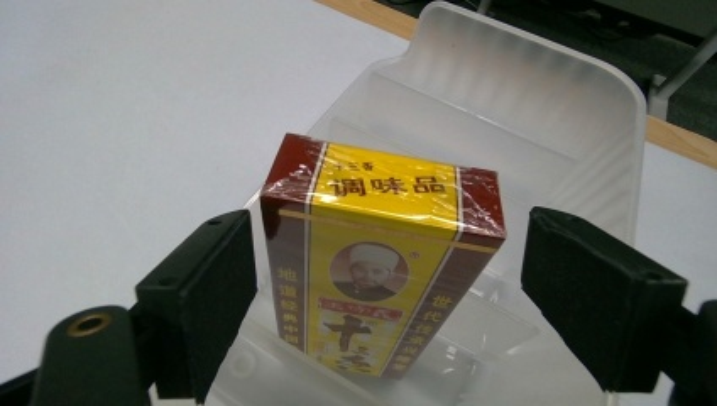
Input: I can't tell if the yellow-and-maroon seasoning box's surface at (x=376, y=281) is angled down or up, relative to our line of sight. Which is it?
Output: Down
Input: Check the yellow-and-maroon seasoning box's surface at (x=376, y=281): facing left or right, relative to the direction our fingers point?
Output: Left
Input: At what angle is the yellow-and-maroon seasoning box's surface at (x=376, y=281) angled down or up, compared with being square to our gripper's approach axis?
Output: Down by 31°
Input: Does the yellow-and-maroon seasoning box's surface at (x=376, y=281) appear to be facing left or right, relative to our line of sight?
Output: Left
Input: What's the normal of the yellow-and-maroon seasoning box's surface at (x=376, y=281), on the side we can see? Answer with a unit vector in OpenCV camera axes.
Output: x=-0.13, y=0.75, z=-0.65
